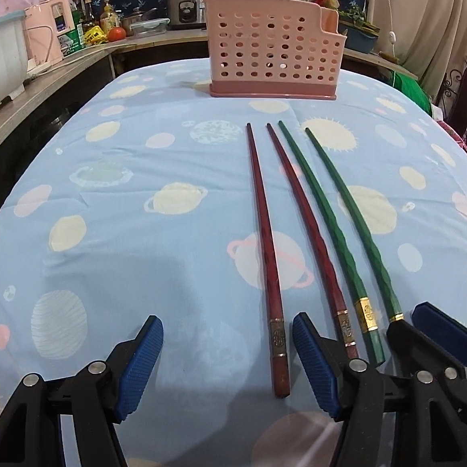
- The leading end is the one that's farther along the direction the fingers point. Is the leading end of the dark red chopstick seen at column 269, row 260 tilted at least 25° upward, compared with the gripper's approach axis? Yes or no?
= yes
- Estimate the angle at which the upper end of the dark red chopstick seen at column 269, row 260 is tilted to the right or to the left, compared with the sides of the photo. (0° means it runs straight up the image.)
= 7° left
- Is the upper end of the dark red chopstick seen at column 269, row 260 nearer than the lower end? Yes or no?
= no
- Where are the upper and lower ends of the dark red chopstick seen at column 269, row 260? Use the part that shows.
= column 247, row 123 and column 281, row 397
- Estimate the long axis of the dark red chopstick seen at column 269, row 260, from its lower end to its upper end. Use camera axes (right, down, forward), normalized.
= x=-0.03, y=-0.79, z=0.61
